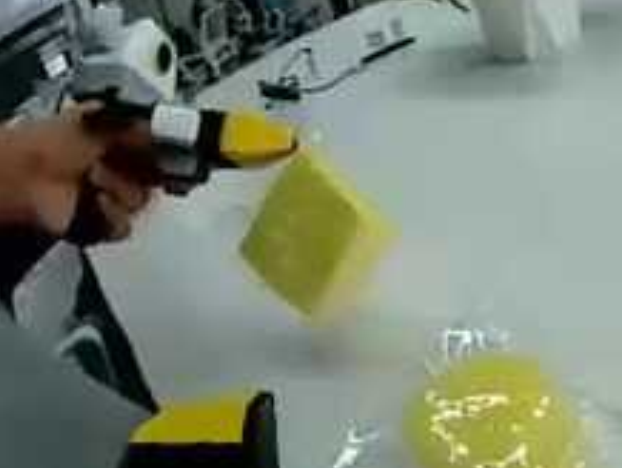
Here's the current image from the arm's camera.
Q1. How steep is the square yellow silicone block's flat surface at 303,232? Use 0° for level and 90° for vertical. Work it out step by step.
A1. Normal (right, down, forward): [-0.49, 0.03, -0.87]
Up: [-0.44, -0.80, -0.40]
Result: 57 deg

